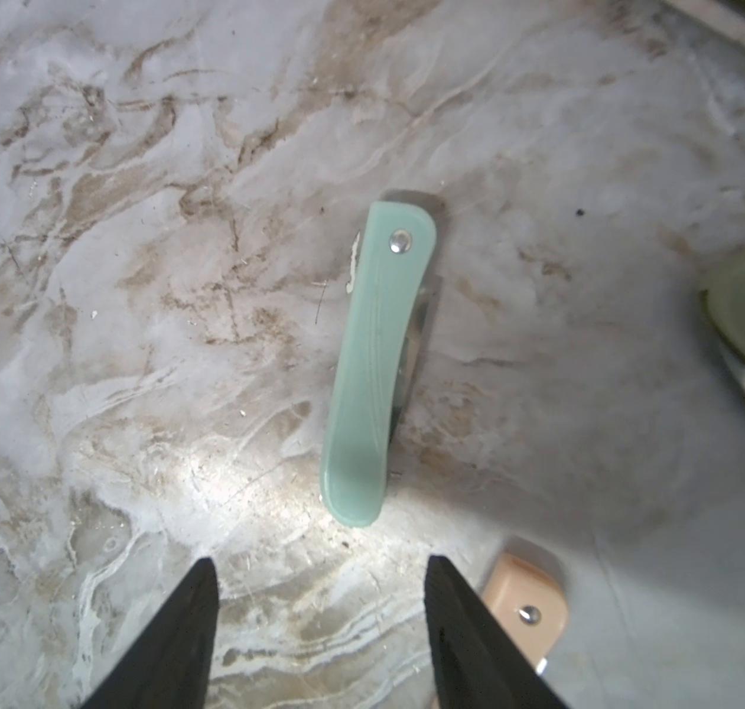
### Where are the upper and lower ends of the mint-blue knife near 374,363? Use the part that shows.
408,204 and 340,523

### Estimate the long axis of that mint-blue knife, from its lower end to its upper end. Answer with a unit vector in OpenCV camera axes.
x=0.22, y=-0.97, z=-0.10

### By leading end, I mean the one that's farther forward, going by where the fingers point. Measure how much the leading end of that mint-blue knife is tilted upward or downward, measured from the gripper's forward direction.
71° upward

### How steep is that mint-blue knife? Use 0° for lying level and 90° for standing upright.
0°

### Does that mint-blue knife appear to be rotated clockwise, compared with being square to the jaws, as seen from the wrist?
Yes

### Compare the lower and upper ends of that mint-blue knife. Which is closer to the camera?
The upper end

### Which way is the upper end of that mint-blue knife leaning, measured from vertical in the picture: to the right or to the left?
To the right

